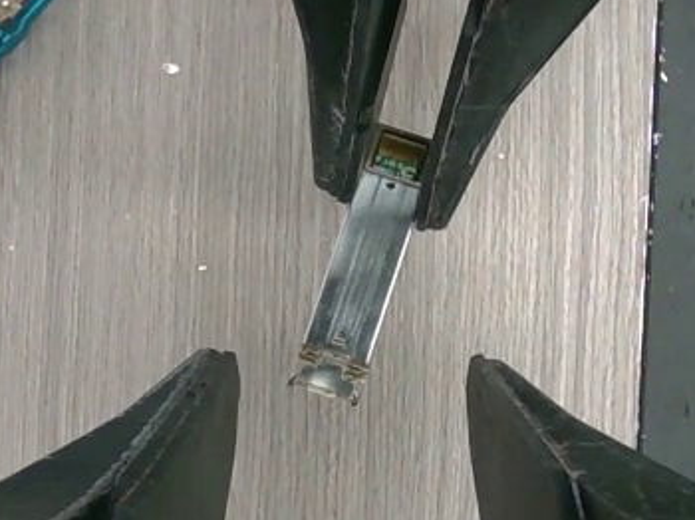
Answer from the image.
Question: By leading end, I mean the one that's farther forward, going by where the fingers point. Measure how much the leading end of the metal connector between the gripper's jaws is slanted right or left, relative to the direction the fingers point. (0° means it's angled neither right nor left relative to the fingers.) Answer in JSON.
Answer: {"direction": "right", "degrees": 21}

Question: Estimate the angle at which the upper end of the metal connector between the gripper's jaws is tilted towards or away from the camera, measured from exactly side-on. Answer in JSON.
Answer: {"direction": "away", "degrees": 8}

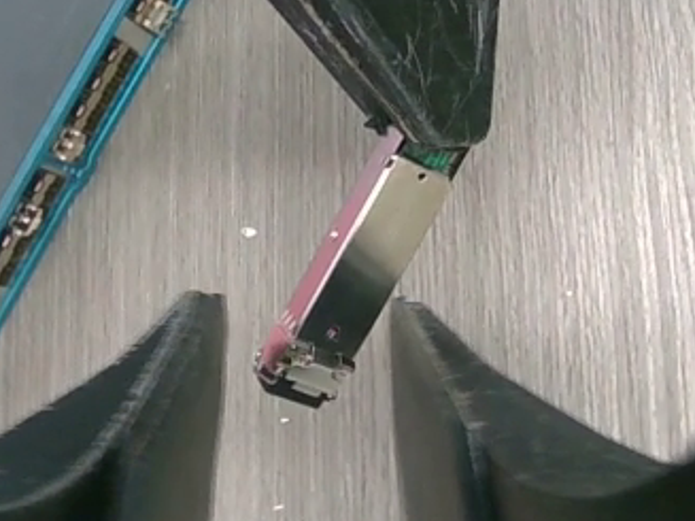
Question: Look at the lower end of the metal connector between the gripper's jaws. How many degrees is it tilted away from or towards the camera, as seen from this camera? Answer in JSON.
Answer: {"direction": "away", "degrees": 7}

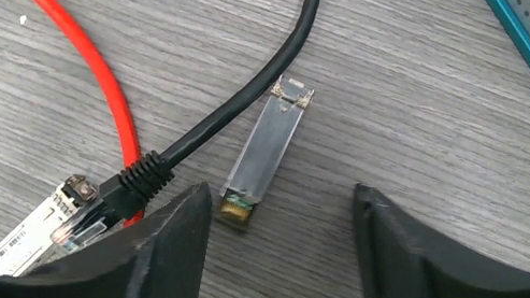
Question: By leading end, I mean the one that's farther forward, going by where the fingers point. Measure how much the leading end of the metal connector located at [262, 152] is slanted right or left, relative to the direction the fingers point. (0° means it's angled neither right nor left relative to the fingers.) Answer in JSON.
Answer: {"direction": "right", "degrees": 28}

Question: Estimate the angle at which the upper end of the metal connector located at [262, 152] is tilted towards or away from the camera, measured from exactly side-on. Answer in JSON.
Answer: {"direction": "away", "degrees": 12}

